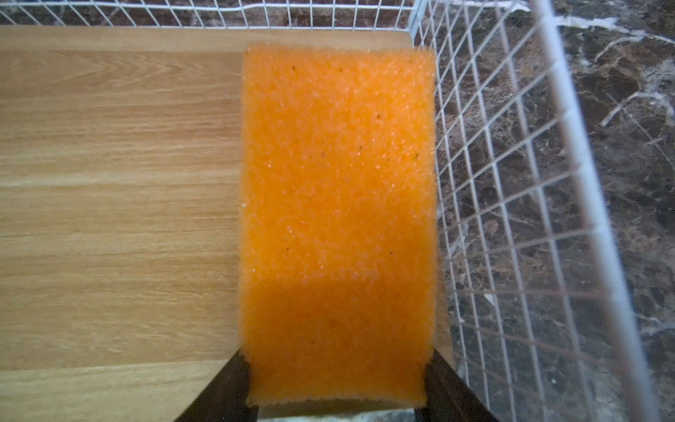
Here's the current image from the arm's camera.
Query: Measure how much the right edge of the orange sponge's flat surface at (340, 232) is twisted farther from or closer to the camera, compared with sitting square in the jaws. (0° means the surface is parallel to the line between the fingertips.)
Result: 1° closer to the camera
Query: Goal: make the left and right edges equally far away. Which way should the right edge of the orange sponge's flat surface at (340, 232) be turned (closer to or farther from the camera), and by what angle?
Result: Turn it 1° closer to the camera
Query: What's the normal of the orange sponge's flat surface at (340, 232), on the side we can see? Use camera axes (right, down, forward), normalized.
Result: (0.01, -0.08, -1.00)
